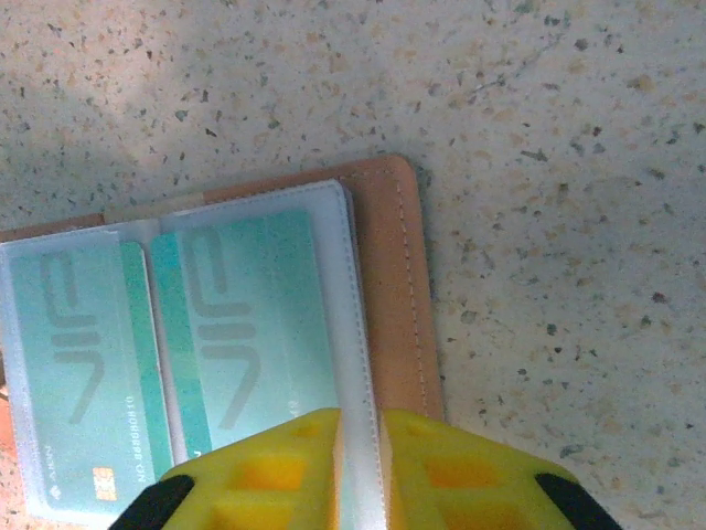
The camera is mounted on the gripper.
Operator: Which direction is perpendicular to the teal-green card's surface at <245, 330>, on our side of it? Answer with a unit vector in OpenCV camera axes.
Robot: [-0.37, 0.10, -0.92]
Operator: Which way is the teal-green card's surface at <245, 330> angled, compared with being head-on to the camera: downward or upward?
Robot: Downward
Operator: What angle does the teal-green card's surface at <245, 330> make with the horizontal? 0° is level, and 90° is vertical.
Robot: 1°
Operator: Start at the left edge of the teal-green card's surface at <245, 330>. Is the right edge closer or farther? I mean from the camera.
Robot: Closer
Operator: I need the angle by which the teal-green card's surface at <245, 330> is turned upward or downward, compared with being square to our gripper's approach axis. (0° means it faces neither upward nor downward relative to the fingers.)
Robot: Upward by 20°
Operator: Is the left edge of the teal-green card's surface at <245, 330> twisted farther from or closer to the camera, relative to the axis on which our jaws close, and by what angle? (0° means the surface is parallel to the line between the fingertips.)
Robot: Farther from the camera by 21°
